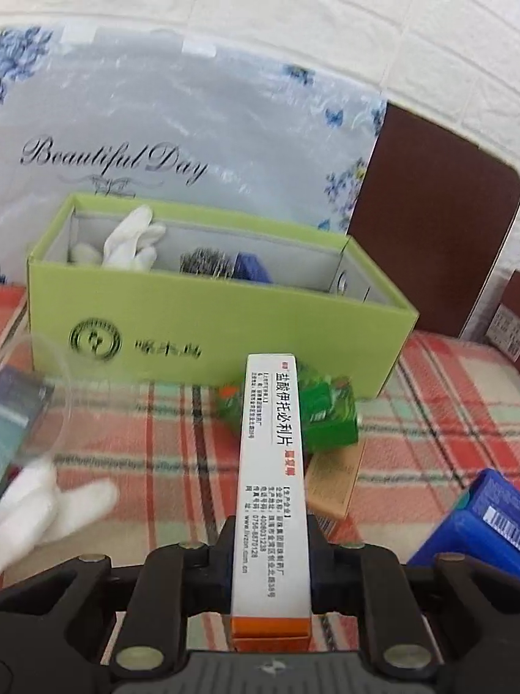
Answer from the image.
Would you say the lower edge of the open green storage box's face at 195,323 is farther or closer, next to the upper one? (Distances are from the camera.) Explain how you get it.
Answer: Normal (right, down, forward): (0.17, 0.58, -0.79)
Result: Farther
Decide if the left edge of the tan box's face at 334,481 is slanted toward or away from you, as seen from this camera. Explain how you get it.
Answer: Normal (right, down, forward): (0.27, -0.82, -0.50)
Result: Toward
